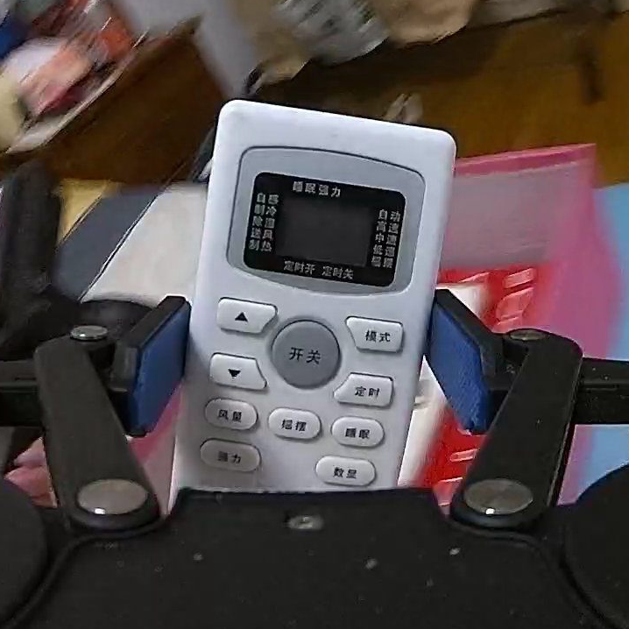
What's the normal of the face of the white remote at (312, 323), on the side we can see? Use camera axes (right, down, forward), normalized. (-0.05, 0.21, -0.98)
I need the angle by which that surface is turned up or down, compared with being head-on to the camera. Down by 13 deg.
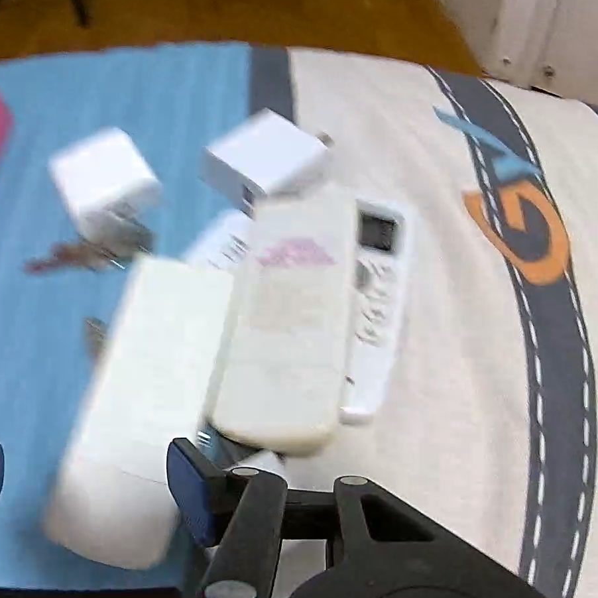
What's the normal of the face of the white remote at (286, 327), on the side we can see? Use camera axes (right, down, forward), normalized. (-0.26, -0.55, -0.79)
